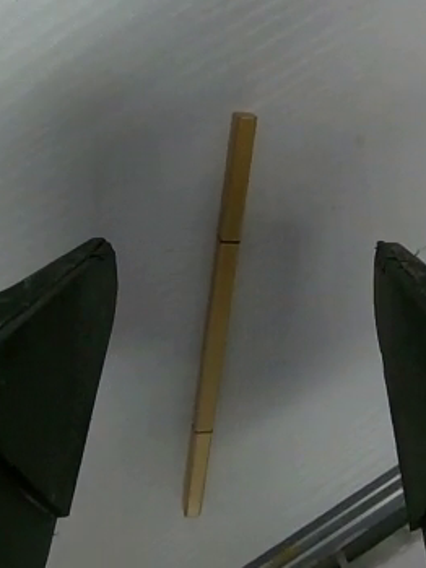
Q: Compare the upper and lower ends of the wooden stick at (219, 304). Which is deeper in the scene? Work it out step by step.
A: Ends: upper (245, 113); lower (191, 516)
Axis, lower to upper (right, down, forward): x=0.11, y=-0.87, z=-0.48
Result: Lower.
